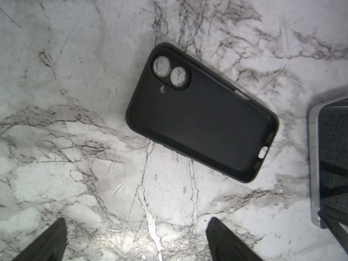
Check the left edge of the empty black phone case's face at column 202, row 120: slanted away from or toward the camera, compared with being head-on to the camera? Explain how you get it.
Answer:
Normal (right, down, forward): (0.40, 0.09, -0.91)
Result: toward
